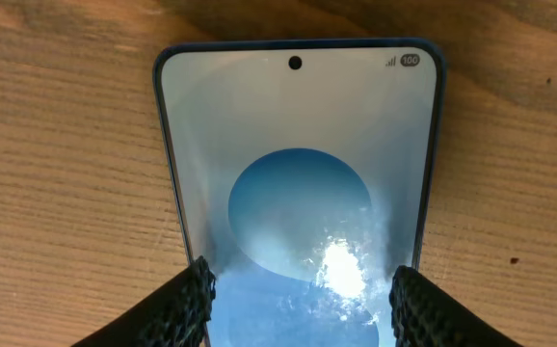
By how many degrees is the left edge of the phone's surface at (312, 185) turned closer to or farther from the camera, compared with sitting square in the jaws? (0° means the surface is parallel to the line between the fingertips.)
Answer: 2° farther from the camera
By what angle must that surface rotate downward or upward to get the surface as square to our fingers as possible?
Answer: turn it 4° downward
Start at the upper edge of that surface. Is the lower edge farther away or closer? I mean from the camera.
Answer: farther away
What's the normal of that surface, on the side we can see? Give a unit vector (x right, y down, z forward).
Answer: [-0.10, 0.38, -0.92]
